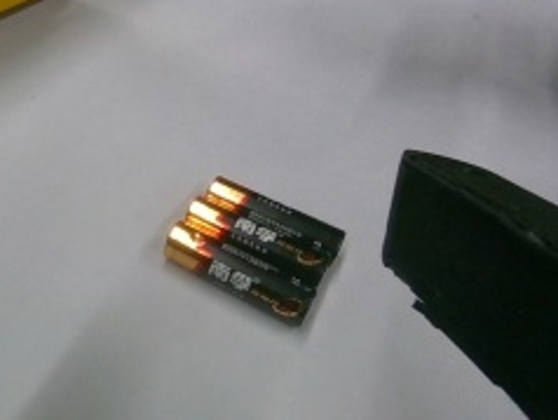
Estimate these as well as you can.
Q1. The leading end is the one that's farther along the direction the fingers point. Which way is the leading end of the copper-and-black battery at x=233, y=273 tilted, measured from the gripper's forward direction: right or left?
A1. Left.

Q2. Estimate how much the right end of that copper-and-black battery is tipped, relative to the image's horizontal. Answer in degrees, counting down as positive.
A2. 28

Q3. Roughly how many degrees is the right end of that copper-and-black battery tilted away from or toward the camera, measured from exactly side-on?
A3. 6° toward the camera.

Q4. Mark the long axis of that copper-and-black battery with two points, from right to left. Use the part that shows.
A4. x=306, y=312 and x=167, y=238

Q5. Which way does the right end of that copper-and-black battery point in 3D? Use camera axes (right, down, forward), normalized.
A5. x=0.90, y=0.42, z=-0.09

